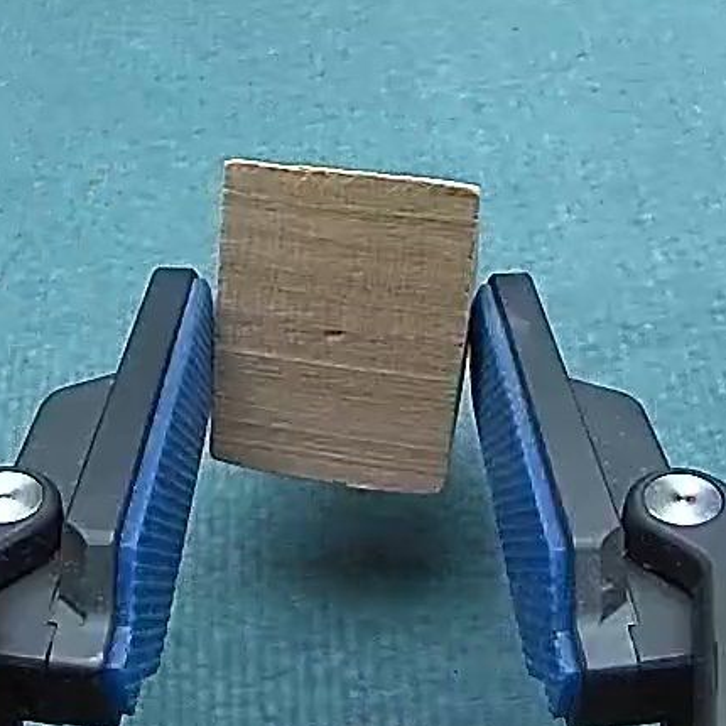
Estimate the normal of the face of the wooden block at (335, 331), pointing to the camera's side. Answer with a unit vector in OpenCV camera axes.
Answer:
(-0.19, 0.33, -0.92)
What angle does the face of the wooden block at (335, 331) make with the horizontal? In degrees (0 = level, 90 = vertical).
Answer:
44 deg
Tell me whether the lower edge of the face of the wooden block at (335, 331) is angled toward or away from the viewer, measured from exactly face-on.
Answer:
Away
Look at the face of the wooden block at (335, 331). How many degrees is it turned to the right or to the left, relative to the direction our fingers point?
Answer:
Left by 14 deg
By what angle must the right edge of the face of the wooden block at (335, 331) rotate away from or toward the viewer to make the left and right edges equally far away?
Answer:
Turn it away from the viewer by 13 deg
